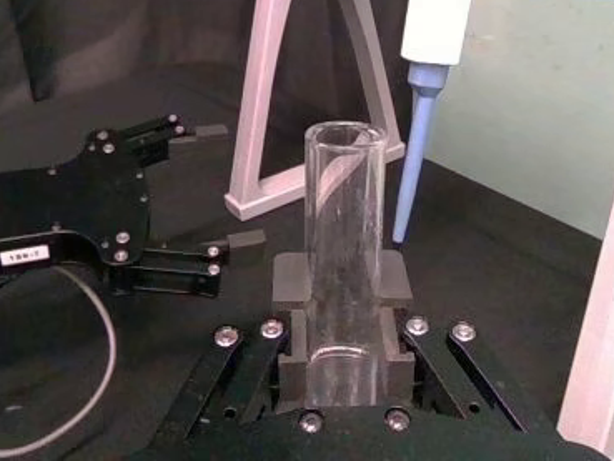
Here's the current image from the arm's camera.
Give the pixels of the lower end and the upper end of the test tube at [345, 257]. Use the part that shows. [348, 408] and [342, 122]
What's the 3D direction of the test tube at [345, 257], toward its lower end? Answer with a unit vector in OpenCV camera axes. [0.03, 0.91, 0.42]
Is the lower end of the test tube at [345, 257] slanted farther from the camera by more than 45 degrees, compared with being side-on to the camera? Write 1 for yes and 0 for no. 0
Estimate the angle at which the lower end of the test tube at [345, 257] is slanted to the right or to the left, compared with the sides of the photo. right by 1 degree
